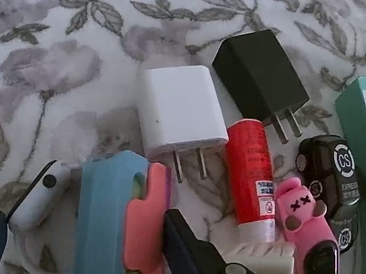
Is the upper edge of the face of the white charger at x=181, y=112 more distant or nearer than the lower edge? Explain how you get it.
Normal (right, down, forward): [0.20, -0.36, -0.91]
Result: more distant

